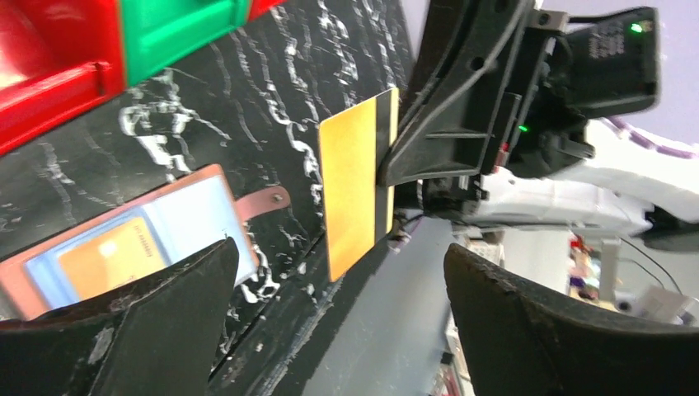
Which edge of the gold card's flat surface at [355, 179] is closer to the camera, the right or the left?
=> the left edge
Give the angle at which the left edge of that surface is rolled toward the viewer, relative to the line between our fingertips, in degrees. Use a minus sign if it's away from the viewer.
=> 50
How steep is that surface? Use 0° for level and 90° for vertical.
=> 18 degrees
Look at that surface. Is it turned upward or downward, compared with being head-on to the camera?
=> down
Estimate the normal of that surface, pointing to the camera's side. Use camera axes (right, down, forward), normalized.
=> (0.78, 0.32, -0.54)
